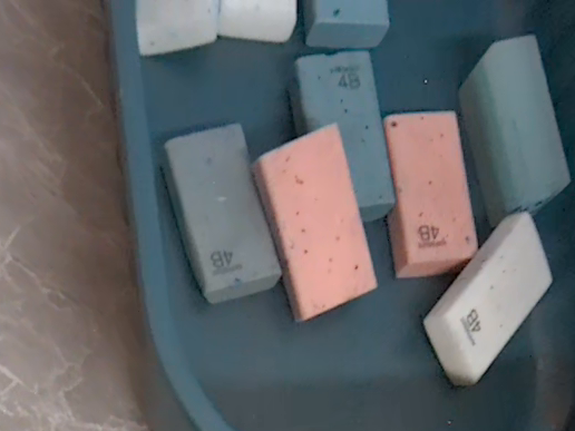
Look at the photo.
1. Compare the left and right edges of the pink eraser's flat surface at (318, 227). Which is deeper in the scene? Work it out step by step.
Normal (right, down, forward): (0.33, -0.23, -0.91)
Result: right
